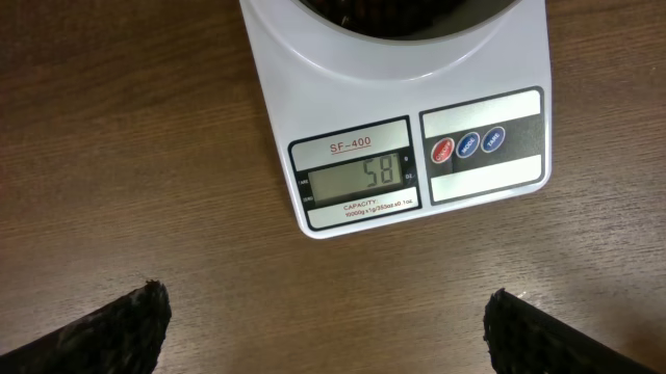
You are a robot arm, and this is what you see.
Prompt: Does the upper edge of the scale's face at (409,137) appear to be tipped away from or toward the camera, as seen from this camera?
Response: toward

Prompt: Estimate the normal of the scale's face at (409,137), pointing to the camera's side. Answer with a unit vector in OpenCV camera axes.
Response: x=0.03, y=0.32, z=-0.95

